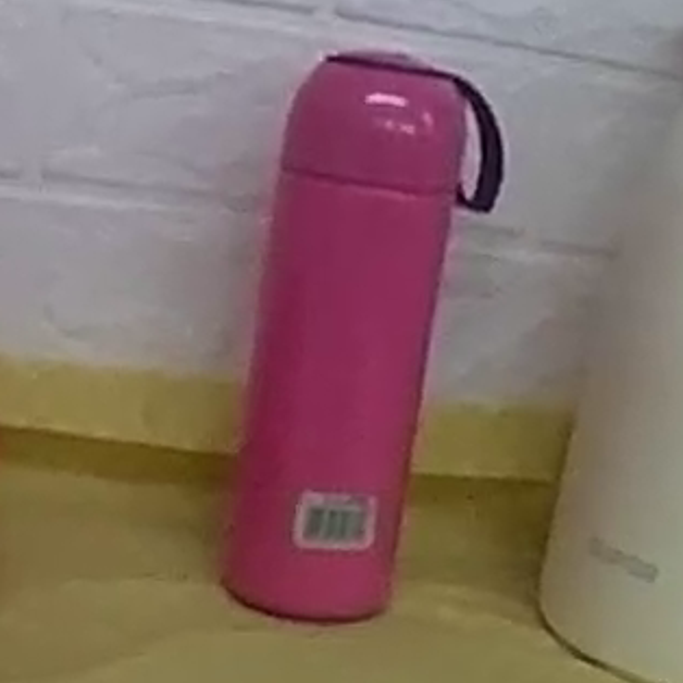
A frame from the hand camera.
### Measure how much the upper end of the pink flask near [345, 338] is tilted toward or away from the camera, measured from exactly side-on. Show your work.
Ends: upper [399, 59]; lower [297, 618]
Axis, lower to upper (right, down, forward): x=0.17, y=-0.97, z=-0.16
Result: Toward by 9 degrees

